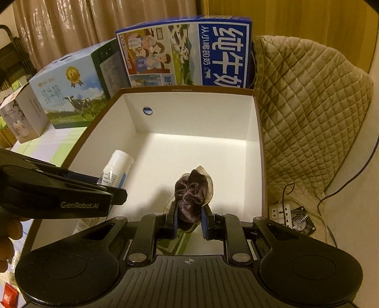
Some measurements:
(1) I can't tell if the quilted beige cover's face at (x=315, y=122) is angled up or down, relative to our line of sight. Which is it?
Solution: Down
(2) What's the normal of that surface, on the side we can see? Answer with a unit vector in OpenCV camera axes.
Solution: [-0.11, 0.65, -0.75]
